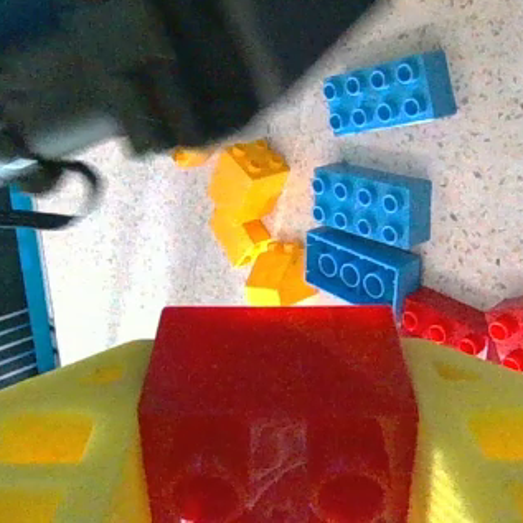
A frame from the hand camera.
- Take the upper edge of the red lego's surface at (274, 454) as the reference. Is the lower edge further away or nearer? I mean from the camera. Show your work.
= Normal (right, down, forward): x=-0.01, y=0.43, z=-0.90
Result: further away
